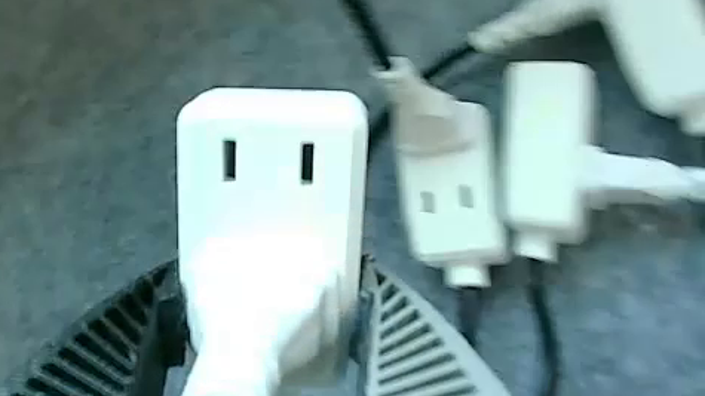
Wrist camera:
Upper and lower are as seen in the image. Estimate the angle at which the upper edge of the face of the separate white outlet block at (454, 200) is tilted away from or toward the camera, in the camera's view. 5° away
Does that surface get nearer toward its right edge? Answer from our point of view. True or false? true
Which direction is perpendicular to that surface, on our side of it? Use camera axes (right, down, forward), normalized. [-0.41, -0.09, -0.91]
